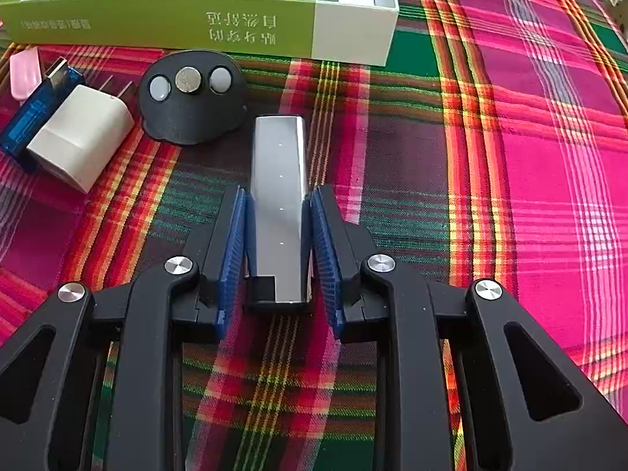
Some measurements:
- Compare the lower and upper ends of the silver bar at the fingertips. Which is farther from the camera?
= upper
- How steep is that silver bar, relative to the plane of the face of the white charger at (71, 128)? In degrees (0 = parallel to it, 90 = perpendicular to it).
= 5°
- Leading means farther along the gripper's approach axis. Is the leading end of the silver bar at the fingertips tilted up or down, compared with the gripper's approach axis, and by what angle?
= 41° up
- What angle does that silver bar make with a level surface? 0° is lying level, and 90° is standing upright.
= 4°
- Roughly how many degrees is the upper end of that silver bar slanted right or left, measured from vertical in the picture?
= 1° right
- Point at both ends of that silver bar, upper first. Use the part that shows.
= (280, 116) and (276, 309)
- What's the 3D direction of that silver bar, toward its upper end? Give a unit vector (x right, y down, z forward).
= (-0.02, -0.97, 0.24)
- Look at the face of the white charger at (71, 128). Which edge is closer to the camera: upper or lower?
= lower
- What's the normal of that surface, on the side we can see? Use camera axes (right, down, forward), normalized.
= (0.07, -0.33, -0.94)
